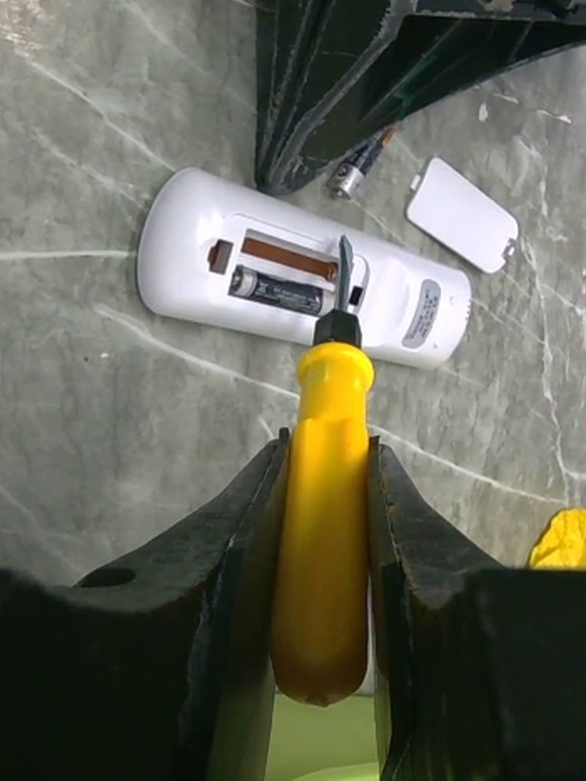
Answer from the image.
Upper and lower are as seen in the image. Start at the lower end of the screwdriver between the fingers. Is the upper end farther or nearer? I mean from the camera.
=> farther
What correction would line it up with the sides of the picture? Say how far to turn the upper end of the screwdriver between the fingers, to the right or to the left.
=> turn it 3° left
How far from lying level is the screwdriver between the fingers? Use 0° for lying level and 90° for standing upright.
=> 48°
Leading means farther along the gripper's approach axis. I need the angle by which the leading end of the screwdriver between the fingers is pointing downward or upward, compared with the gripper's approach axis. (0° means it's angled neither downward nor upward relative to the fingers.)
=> 7° down
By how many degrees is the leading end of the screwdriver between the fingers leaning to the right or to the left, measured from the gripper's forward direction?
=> 1° right
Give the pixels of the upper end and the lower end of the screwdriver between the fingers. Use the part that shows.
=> (343, 236) and (314, 704)
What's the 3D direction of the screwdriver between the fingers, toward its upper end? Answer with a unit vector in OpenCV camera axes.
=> [0.09, -0.69, 0.71]
